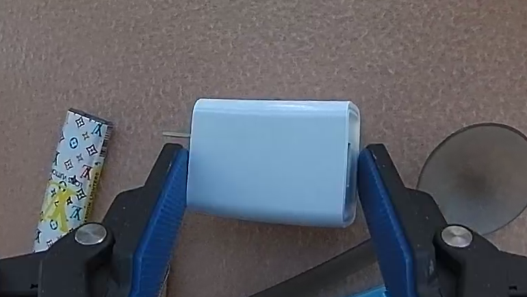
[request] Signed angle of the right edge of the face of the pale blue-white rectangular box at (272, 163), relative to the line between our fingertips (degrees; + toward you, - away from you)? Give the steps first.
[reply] Normal (right, down, forward): x=-0.26, y=-0.01, z=-0.97
Line between the fingertips: x=1.00, y=0.00, z=-0.02
Result: 14
